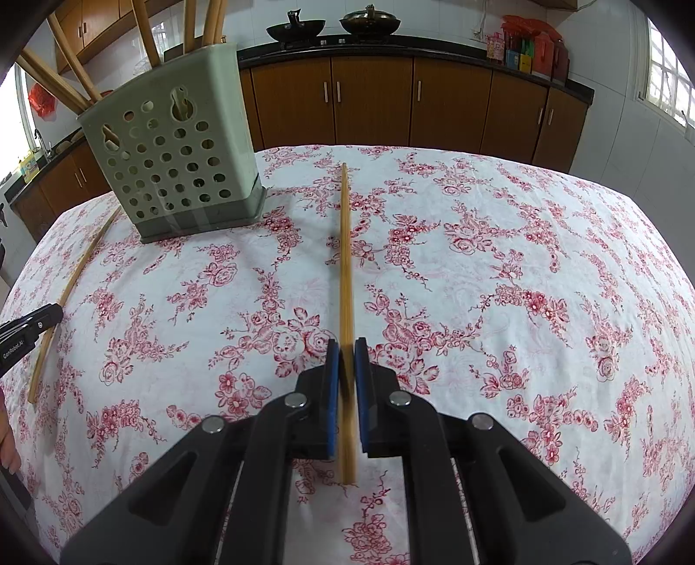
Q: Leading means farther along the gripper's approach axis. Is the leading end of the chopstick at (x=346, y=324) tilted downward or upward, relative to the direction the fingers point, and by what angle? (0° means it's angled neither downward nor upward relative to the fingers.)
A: 34° upward
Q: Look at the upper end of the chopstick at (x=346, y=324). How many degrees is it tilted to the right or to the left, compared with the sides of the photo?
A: 1° to the left
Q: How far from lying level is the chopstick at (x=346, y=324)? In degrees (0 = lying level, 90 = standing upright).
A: 1°
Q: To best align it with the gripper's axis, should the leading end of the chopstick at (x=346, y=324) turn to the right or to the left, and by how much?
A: Turn it 1° to the right
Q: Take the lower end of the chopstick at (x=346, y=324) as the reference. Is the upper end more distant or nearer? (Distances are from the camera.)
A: More distant
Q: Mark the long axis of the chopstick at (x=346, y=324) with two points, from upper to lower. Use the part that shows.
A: (x=344, y=162) and (x=348, y=483)
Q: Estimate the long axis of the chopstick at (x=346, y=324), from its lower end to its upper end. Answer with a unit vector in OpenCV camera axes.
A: [-0.01, -0.75, 0.66]
